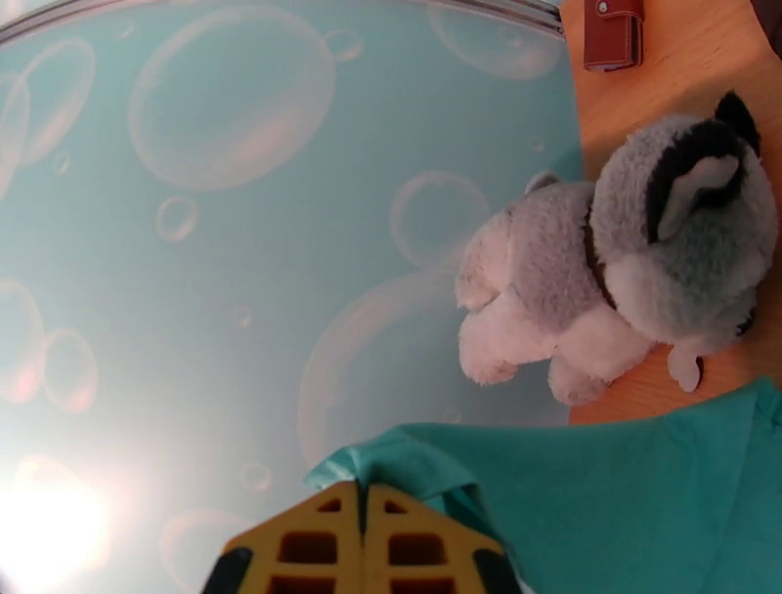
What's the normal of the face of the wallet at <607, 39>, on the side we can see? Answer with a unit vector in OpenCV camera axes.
[-0.99, -0.01, -0.12]

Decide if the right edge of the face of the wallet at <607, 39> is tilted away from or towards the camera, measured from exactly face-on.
Towards the camera.

